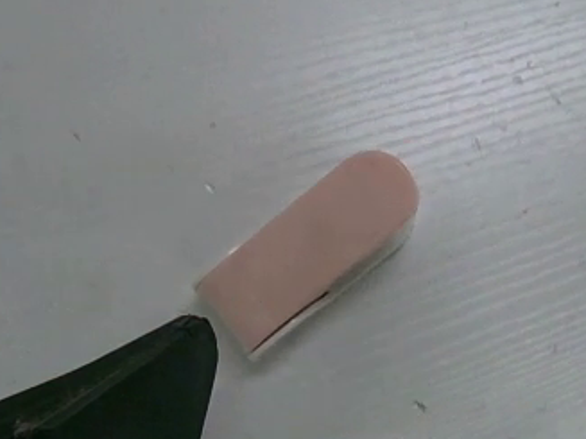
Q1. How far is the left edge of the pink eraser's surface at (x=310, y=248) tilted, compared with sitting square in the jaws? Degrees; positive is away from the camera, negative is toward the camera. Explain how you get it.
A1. Normal (right, down, forward): [-0.29, -0.04, -0.96]
Line between the fingertips: [0.98, -0.01, -0.20]
Result: 5

